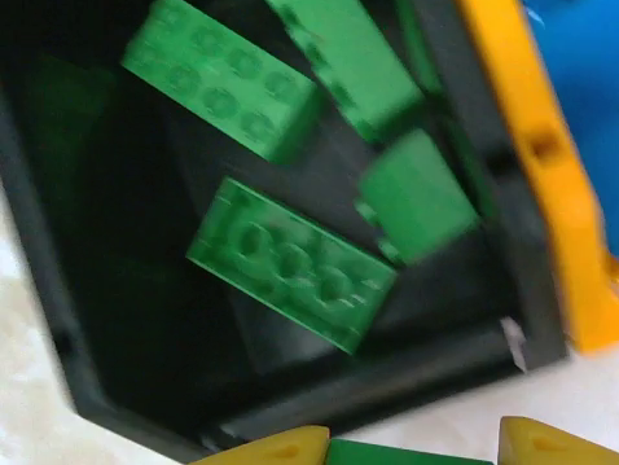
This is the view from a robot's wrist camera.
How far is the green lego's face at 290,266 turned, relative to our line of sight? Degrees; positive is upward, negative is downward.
1
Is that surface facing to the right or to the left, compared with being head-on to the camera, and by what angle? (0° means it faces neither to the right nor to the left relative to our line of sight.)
Left by 19°.
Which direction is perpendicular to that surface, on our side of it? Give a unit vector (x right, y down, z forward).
[-0.28, -0.08, -0.95]
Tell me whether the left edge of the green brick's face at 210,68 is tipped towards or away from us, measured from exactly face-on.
Away.
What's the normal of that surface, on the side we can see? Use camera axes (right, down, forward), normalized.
[-0.32, -0.02, -0.95]
